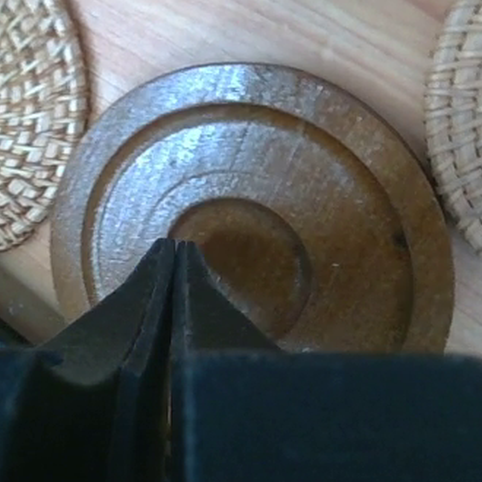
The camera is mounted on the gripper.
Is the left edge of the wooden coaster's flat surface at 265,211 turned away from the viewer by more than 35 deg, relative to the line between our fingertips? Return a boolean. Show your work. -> Normal (right, down, forward): x=-0.29, y=0.28, z=-0.91
Line between the fingertips: x=1.00, y=0.00, z=0.07
Result: False
